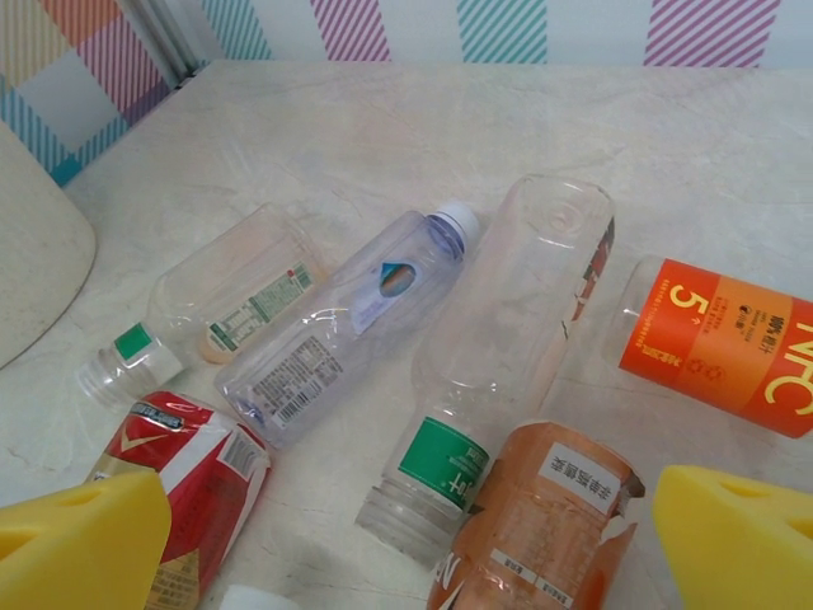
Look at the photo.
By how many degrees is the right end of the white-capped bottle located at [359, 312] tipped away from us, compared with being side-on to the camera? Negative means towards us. 24
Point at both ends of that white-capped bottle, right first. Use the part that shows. [467, 207] and [246, 422]
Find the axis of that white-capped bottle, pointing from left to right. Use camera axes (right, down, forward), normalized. x=0.63, y=-0.64, z=0.44
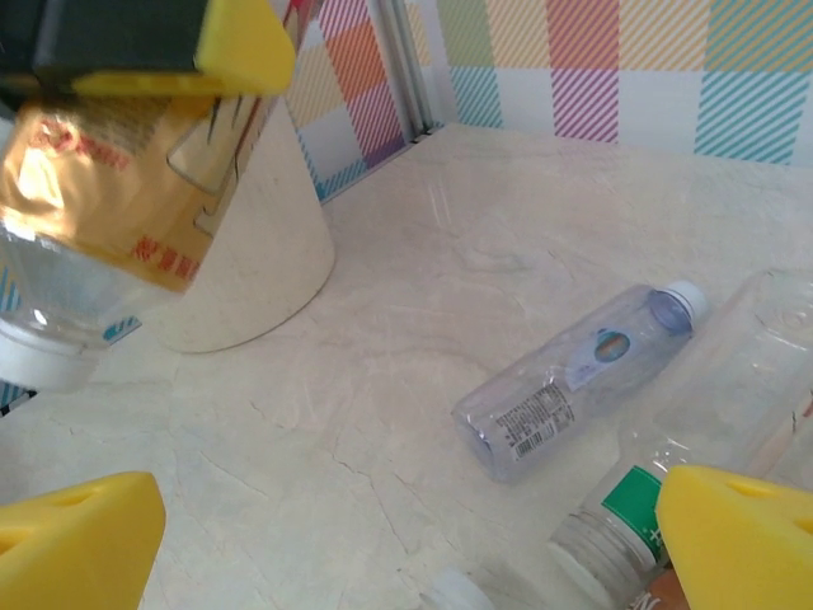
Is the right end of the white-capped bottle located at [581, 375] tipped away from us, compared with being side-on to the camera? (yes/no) yes
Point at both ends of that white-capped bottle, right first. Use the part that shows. [697, 288] and [475, 454]
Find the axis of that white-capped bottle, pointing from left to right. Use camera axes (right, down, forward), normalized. x=0.81, y=-0.47, z=0.34
